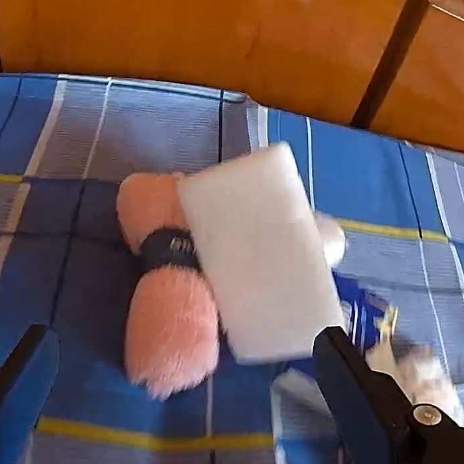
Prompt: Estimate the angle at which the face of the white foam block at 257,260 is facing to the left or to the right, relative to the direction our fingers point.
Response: Left by 29 deg

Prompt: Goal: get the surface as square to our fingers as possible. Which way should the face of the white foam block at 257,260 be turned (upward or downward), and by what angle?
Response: 0 deg

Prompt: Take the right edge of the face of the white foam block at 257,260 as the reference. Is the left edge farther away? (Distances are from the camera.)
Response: Yep

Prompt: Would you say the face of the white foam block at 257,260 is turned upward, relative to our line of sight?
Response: Nope

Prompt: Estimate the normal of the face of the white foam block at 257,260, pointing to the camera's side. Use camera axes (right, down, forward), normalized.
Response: (-0.37, 0.26, -0.89)

